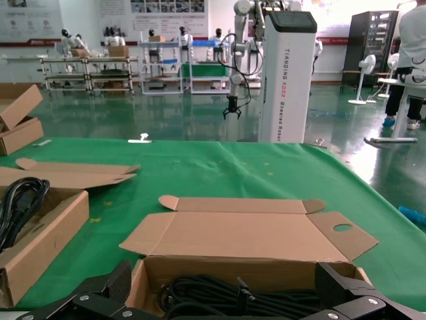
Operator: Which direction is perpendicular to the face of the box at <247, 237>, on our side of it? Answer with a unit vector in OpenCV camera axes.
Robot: x=-0.01, y=-0.99, z=-0.16
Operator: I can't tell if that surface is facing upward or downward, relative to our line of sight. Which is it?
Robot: Upward.
